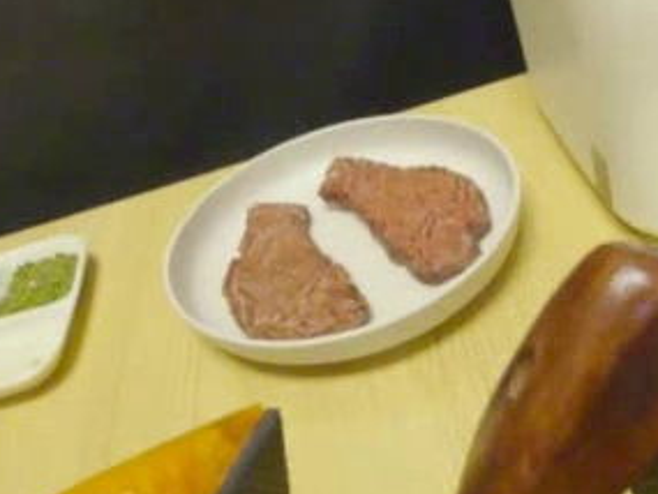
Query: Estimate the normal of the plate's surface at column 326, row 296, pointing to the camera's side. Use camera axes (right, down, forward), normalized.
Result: [-0.37, -0.71, -0.60]
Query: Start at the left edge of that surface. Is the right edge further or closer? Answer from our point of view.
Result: closer
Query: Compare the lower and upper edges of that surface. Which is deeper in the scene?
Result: the upper edge
